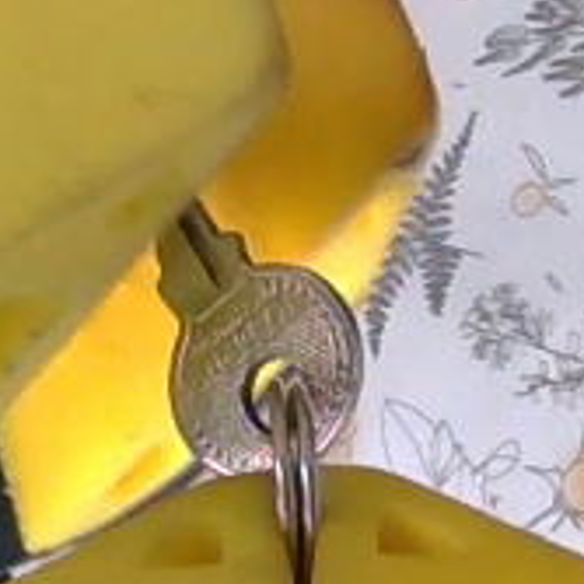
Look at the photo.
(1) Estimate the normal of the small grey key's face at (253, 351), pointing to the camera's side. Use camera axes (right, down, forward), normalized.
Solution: (0.05, -0.12, -0.99)
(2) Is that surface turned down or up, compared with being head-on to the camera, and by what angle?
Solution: 5 degrees up
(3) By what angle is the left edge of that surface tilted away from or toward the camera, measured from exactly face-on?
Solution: 1 degree toward
